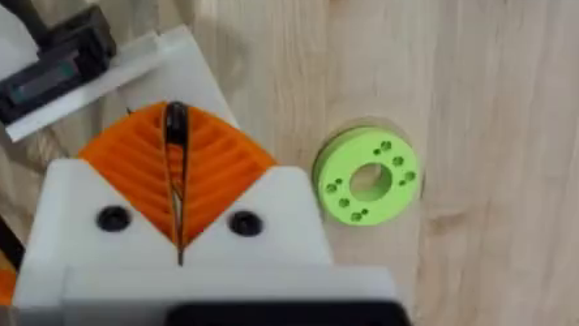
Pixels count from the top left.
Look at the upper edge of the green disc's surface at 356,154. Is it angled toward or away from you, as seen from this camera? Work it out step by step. Normal (right, down, forward): x=0.28, y=0.41, z=-0.87
Result: Toward.
